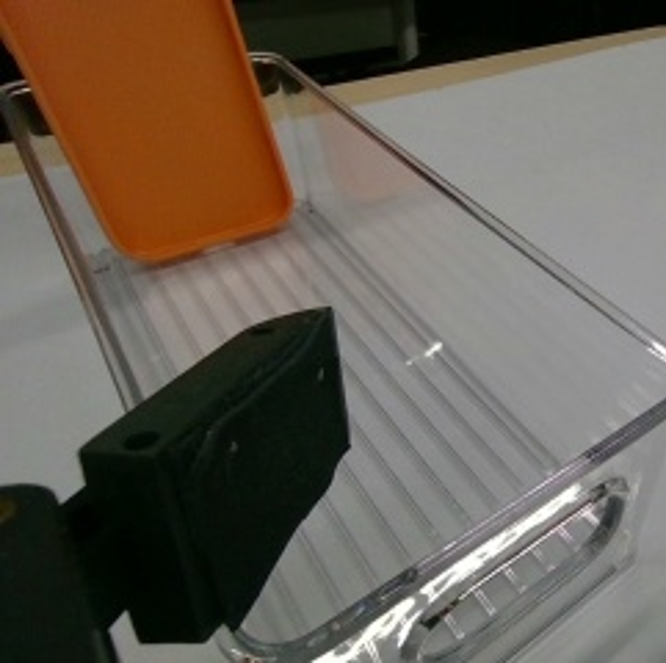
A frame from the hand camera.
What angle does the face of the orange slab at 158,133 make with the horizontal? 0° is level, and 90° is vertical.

73 degrees.

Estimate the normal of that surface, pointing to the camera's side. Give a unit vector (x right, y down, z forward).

x=0.31, y=0.32, z=-0.90

